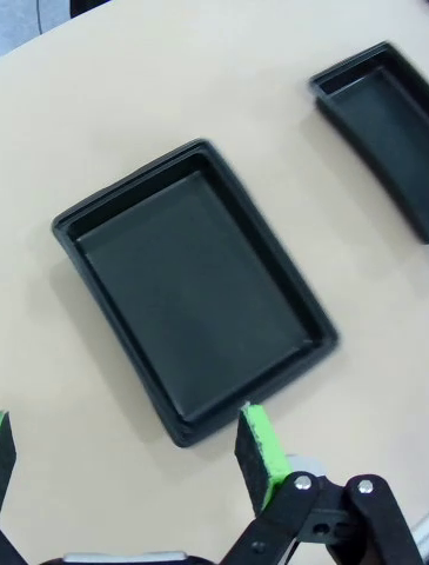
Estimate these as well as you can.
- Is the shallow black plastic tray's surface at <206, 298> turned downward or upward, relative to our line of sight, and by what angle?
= up by 9 degrees
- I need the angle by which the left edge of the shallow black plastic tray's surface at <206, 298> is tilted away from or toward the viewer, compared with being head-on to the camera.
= toward by 7 degrees
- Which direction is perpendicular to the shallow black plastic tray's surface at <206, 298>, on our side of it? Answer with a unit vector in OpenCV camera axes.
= (0.14, -0.19, -0.97)
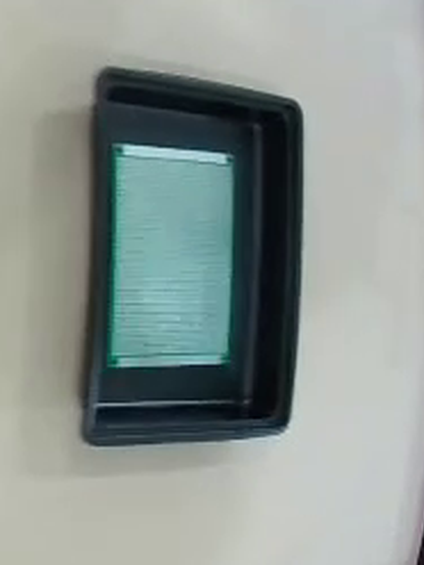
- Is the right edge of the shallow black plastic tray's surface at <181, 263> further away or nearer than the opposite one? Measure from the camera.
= further away
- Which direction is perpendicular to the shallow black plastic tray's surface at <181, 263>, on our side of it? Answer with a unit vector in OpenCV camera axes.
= (0.58, 0.06, -0.81)
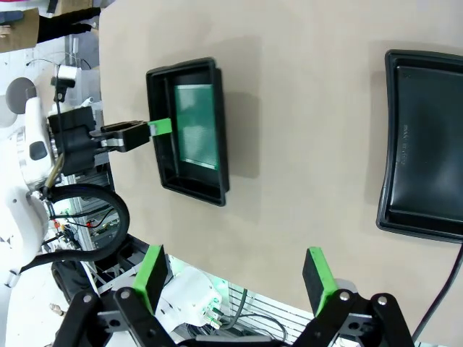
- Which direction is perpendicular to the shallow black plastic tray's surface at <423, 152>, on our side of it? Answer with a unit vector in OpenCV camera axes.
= (-0.56, 0.26, -0.79)
